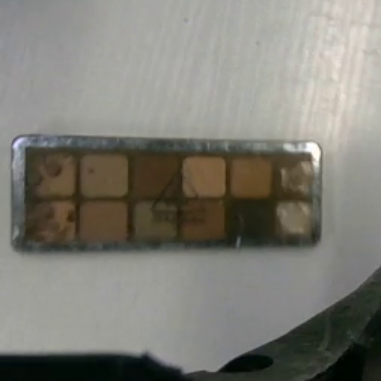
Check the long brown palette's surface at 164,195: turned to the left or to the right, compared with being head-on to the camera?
Left.
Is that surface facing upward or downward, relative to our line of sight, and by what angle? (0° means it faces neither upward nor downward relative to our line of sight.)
0 degrees.
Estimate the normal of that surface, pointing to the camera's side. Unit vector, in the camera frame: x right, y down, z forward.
(-0.17, -0.01, -0.99)
